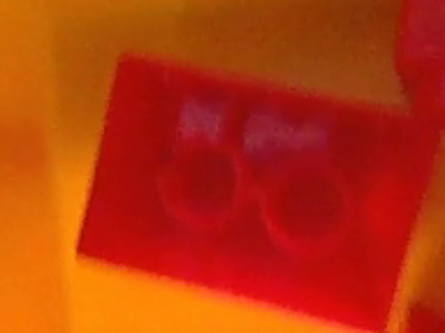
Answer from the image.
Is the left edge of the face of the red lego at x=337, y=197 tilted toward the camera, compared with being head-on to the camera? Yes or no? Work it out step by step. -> Normal (right, down, forward): x=-0.32, y=0.02, z=-0.95
Result: No.
